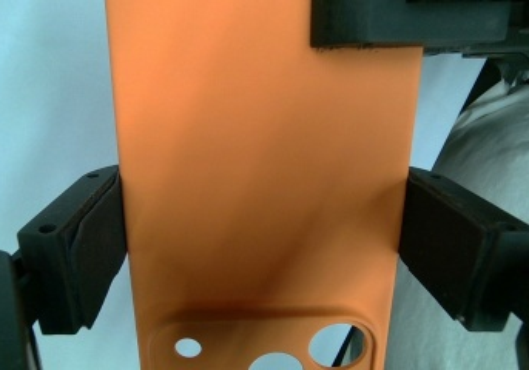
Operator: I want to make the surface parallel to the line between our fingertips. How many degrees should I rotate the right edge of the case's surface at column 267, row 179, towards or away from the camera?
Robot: turn it 2° towards the camera
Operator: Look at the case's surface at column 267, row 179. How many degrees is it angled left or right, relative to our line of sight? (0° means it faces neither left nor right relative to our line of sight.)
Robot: 7° right
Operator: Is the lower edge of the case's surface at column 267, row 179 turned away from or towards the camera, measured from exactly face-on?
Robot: away
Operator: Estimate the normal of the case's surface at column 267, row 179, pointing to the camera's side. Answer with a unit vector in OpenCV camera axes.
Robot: x=0.11, y=0.25, z=-0.96
